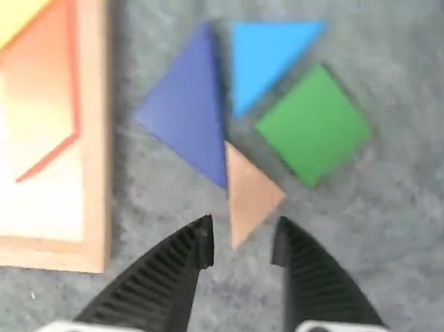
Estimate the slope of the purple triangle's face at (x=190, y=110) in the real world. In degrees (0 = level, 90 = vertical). 1 degree
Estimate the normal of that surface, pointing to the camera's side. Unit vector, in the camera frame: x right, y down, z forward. (-0.01, 0.26, -0.97)
